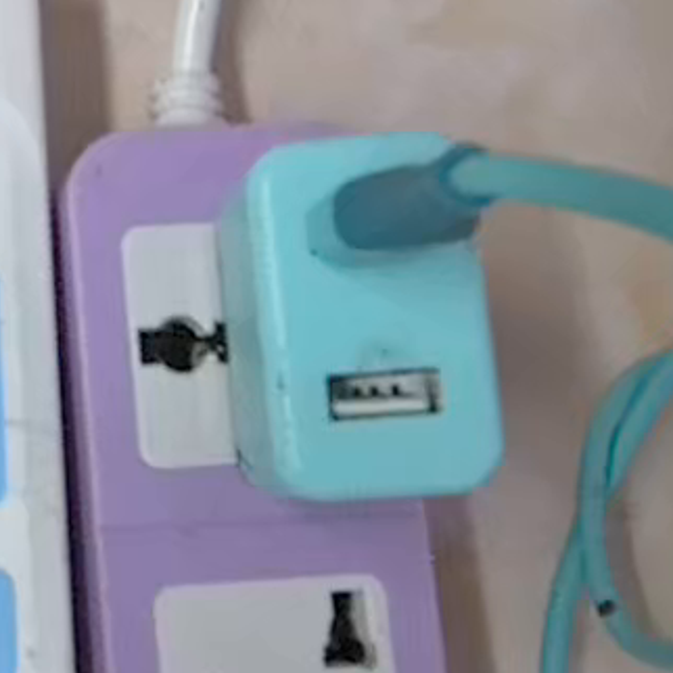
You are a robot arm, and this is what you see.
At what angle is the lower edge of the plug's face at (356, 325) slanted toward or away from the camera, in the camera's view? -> 5 degrees toward
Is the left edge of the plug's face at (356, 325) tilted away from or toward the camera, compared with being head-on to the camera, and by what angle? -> 13 degrees toward
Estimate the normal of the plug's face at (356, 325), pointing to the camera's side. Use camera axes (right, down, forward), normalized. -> x=0.21, y=-0.08, z=-0.97
